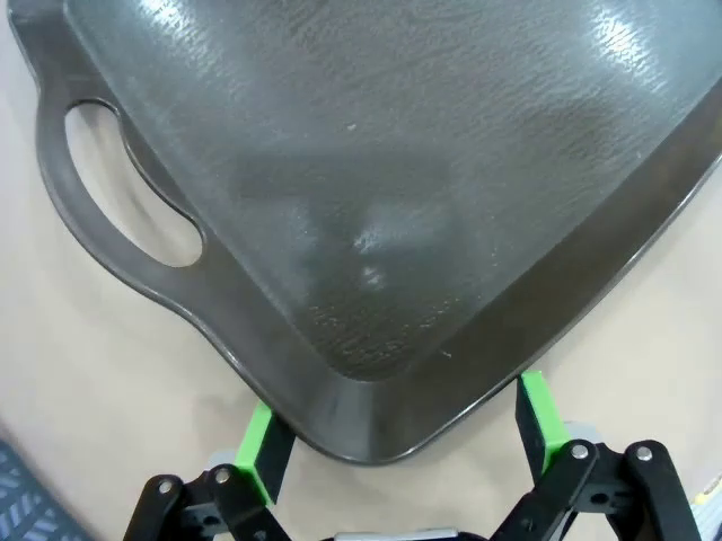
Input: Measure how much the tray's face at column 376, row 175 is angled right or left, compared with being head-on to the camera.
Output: right by 5°
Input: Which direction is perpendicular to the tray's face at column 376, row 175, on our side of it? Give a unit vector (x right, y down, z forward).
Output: x=0.04, y=0.11, z=-0.99
